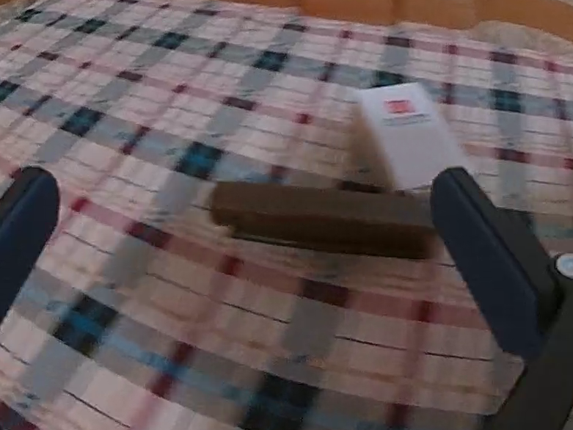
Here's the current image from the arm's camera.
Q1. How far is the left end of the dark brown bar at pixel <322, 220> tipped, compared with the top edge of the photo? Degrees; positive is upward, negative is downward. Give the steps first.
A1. Ends: left <209, 204>; right <434, 229>
Result: 7

